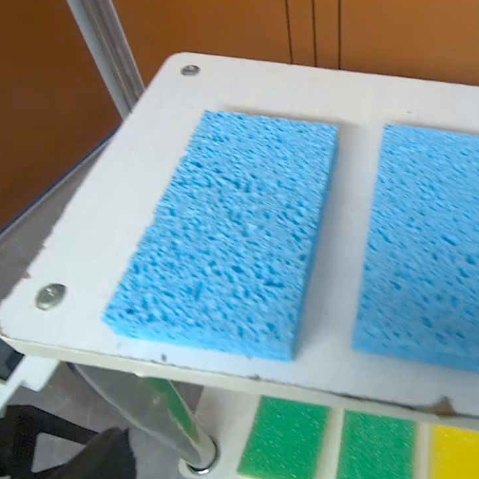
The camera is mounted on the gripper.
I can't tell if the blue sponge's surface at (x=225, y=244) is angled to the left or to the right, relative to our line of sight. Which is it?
To the left

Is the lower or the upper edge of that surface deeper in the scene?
The upper edge

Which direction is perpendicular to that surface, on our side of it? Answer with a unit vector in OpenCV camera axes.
(-0.17, -0.58, -0.80)

